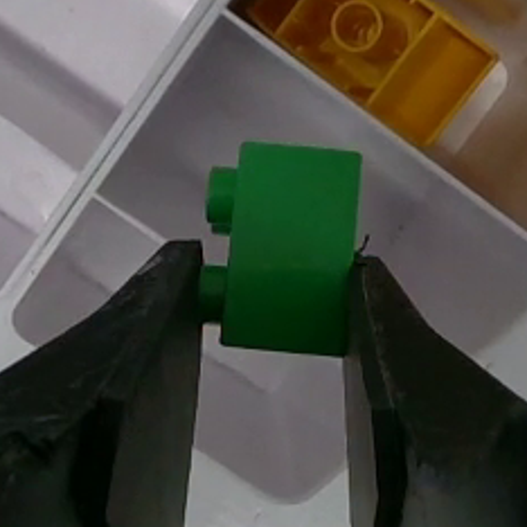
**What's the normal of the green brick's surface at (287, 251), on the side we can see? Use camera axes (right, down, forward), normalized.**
[-0.05, -0.09, -0.99]

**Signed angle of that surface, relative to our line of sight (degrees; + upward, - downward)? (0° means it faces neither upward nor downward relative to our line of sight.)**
6

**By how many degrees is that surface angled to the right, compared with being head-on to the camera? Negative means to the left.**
-1

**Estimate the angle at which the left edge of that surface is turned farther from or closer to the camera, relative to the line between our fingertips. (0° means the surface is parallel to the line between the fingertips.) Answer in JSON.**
{"direction": "none", "degrees": 0}

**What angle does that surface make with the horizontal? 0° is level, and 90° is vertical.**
21 degrees

